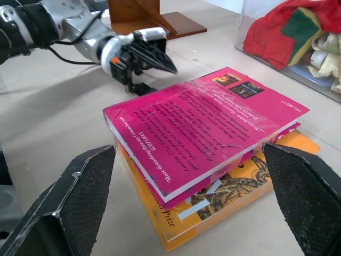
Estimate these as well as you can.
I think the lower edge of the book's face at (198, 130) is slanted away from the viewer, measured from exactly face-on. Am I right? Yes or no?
no
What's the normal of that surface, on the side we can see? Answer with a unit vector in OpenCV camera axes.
[0.01, -0.73, -0.68]
